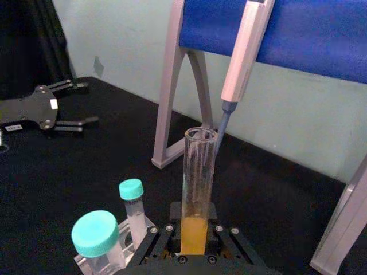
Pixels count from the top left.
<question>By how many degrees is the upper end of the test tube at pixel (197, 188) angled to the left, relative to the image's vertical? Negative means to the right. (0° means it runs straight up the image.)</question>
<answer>-4</answer>
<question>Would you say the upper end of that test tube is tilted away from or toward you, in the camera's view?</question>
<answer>toward me</answer>
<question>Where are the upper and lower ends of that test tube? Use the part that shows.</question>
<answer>(202, 127) and (192, 255)</answer>
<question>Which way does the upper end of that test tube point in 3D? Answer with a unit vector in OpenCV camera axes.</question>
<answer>[0.04, -0.91, -0.40]</answer>
